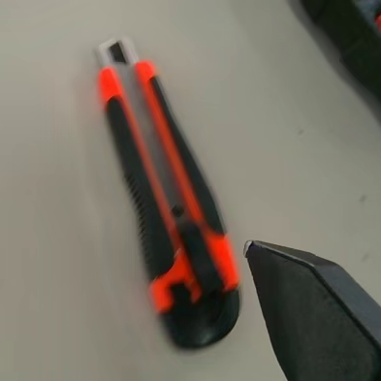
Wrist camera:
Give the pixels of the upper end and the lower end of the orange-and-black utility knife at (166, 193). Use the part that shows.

(115, 38) and (215, 343)

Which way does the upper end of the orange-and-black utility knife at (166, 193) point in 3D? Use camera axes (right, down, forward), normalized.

x=-0.31, y=-0.89, z=0.34

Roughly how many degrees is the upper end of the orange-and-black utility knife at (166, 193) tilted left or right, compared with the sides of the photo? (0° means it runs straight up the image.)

Left by 18°

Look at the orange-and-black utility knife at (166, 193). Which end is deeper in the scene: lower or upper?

Upper

